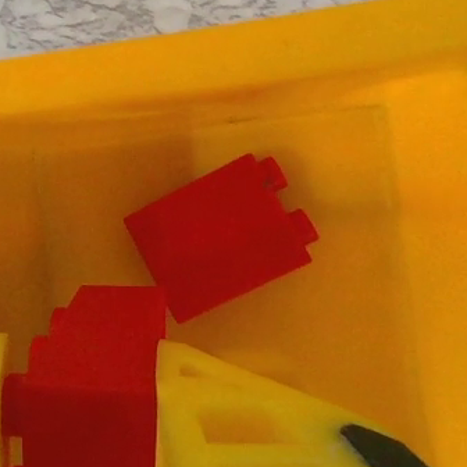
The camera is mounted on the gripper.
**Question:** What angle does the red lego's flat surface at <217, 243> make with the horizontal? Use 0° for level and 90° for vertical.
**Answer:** 5 deg.

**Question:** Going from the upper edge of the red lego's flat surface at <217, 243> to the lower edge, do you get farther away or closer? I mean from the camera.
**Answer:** Farther away.

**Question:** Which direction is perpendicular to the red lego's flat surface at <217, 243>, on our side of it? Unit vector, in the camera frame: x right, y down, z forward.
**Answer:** x=0.00, y=0.15, z=-0.99

